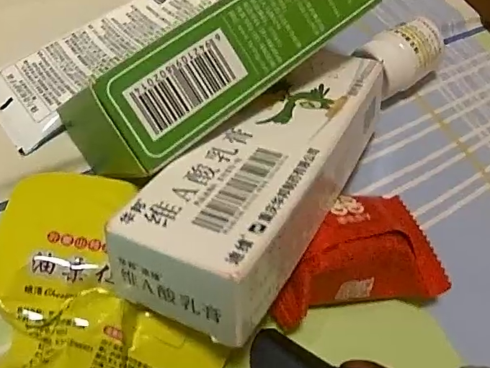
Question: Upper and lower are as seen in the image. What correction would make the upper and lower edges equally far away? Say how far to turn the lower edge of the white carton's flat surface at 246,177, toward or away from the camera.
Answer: turn it away from the camera by 54°

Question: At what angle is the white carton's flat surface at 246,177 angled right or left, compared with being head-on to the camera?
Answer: 0°

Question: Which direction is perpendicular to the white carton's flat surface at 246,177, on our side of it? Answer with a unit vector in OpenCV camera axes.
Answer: [0.00, -0.80, -0.60]

